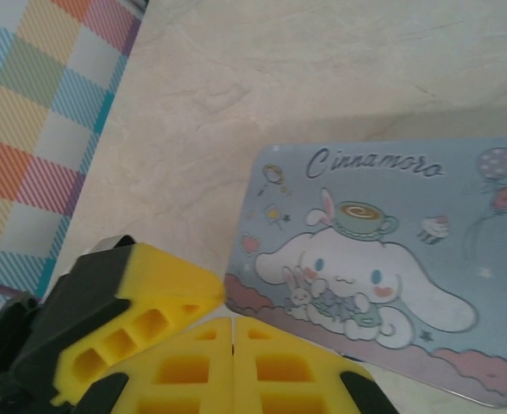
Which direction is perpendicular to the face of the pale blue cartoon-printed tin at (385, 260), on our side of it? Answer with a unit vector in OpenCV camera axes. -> (-0.56, -0.26, -0.79)
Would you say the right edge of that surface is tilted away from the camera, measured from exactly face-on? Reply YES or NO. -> NO
